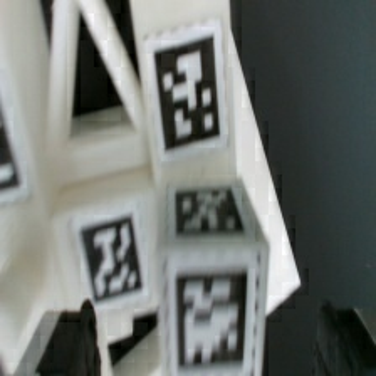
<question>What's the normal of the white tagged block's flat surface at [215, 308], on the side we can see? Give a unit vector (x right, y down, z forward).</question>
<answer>[0.05, 0.40, -0.92]</answer>
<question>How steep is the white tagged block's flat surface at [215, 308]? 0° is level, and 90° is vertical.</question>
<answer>1°</answer>
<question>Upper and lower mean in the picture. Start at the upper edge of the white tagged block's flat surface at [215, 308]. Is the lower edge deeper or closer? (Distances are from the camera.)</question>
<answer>deeper</answer>
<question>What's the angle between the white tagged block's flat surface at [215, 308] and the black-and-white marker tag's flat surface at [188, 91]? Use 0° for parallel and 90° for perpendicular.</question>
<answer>1°</answer>
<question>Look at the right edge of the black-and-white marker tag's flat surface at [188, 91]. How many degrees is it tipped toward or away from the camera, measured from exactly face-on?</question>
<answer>3° away</answer>
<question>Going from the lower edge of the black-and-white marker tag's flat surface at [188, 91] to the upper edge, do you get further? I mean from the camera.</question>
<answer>nope</answer>
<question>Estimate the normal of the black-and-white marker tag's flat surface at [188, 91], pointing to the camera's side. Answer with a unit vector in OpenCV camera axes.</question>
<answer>[0.05, 0.39, -0.92]</answer>
